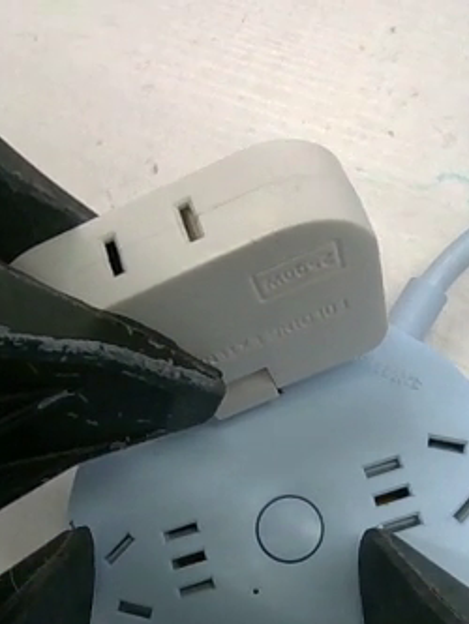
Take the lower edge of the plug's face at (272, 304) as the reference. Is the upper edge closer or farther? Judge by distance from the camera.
closer
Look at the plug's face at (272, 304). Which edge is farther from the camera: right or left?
right
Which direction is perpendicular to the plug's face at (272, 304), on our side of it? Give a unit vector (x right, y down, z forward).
(0.30, 0.78, -0.55)
